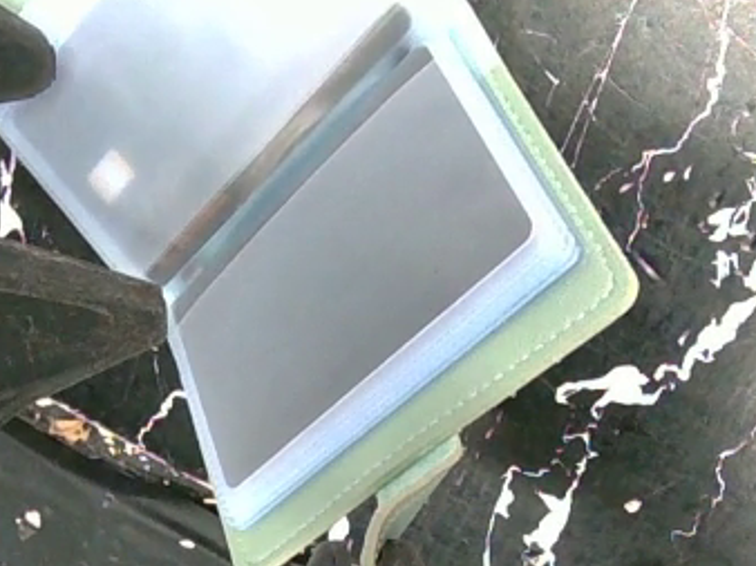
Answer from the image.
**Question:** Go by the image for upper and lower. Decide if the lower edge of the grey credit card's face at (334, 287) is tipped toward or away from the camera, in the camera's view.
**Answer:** Toward the camera

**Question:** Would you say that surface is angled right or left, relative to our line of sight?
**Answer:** Left

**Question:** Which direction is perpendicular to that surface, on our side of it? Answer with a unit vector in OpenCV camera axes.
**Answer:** [-0.63, -0.27, -0.73]

